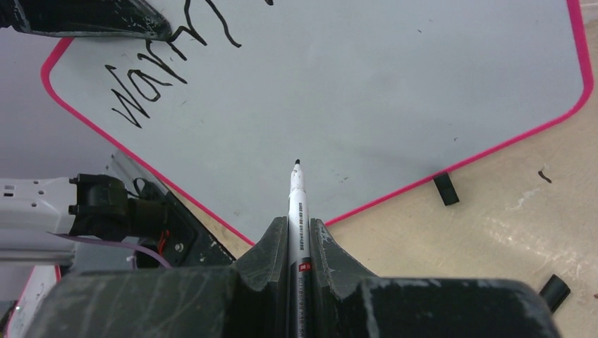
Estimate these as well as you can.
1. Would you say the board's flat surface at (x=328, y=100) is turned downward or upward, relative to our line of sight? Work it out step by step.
Normal (right, down, forward): x=-0.06, y=0.65, z=-0.76
Result: down
